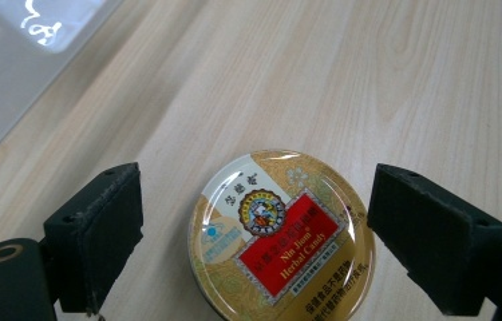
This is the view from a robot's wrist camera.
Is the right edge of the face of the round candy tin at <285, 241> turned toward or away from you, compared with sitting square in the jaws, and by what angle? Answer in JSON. {"direction": "away", "degrees": 4}
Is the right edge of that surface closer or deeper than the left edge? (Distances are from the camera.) deeper
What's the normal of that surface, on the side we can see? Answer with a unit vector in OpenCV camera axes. x=0.14, y=-0.37, z=-0.92
